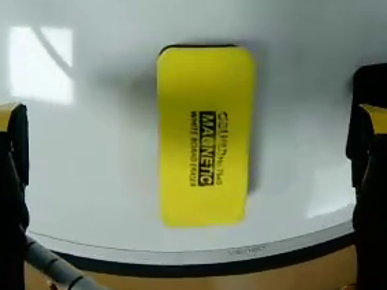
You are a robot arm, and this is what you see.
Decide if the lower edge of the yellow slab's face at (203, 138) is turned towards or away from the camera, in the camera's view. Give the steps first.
Normal (right, down, forward): x=0.05, y=0.39, z=-0.92
Result: Away.

